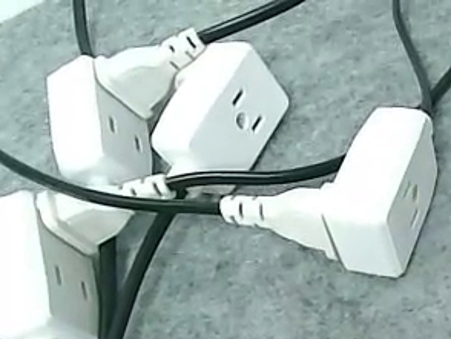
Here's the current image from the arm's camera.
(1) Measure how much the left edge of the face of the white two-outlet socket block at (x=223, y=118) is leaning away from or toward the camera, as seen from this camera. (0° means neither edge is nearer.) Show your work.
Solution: Normal (right, down, forward): [0.66, 0.03, -0.75]
Result: Toward by 42°
